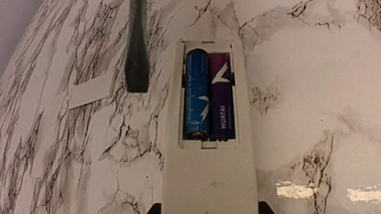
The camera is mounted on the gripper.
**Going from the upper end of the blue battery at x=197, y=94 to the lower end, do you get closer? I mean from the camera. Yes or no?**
yes

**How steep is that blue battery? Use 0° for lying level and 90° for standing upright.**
1°

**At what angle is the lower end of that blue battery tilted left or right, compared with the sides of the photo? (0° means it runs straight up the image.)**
0°

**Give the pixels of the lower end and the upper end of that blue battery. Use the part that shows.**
x=197, y=139 and x=196, y=49

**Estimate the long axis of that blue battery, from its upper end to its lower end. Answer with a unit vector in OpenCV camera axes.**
[-0.01, 0.89, -0.46]

